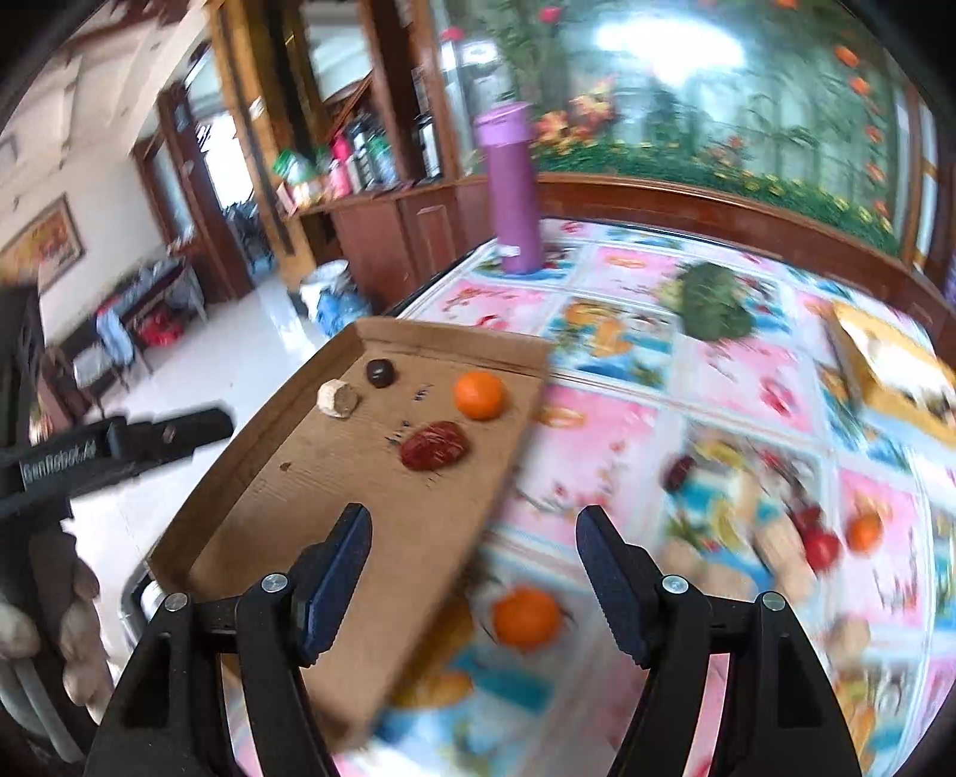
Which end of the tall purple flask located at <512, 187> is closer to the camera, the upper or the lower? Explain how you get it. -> Ends: lower <522, 274>; upper <499, 102>
Axis, upper to lower (right, down, forward): x=0.14, y=0.75, z=0.65
Result: The upper end.
